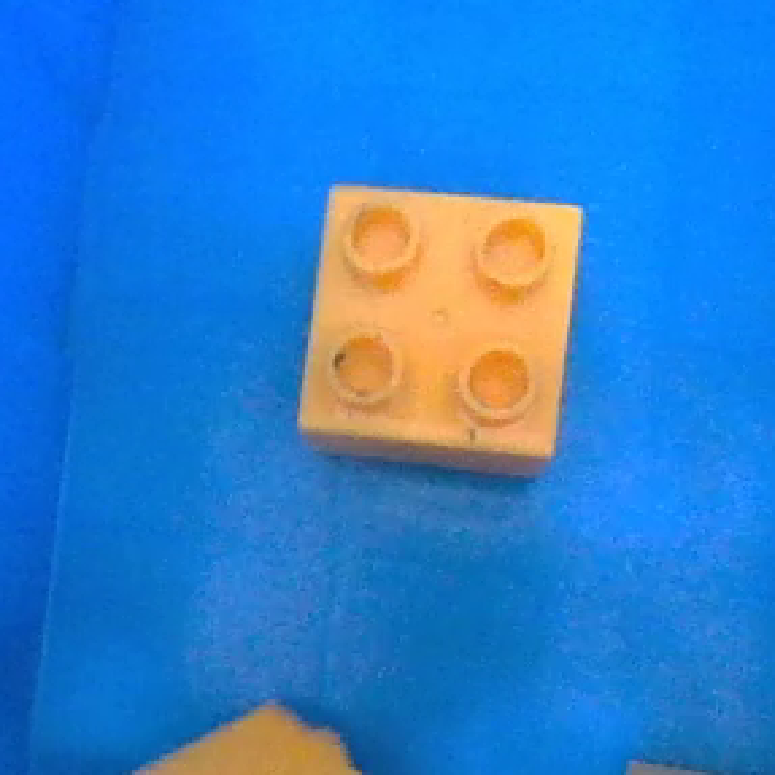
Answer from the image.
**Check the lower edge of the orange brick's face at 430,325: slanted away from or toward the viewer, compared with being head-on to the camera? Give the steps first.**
Normal (right, down, forward): (-0.04, -0.23, -0.97)
Result: toward

